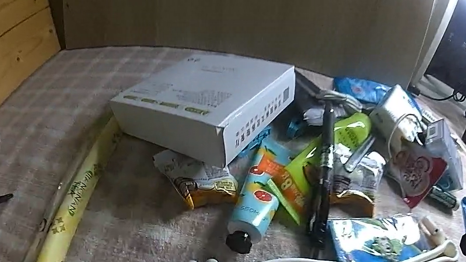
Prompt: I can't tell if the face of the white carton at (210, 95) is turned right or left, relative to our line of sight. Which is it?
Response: left

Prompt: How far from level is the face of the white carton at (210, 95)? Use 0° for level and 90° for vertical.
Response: 13°

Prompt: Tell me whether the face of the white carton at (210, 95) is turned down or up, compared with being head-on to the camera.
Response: up

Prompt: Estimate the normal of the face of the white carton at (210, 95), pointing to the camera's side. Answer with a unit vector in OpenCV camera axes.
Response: x=-0.08, y=-0.83, z=-0.56

